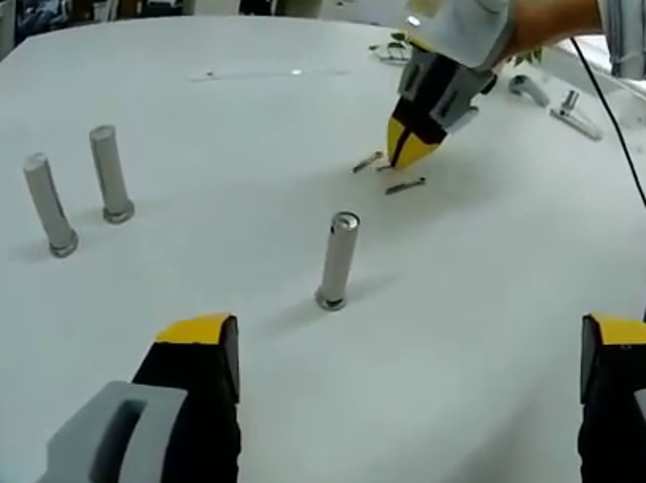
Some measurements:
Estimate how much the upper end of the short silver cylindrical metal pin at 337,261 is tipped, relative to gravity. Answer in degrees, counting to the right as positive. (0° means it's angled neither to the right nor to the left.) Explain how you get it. Ends: upper 347,211; lower 329,310
Axis, lower to upper (right, down, forward): (0.11, -0.70, -0.70)
Up: (0.13, -0.71, -0.70)
Result: -1
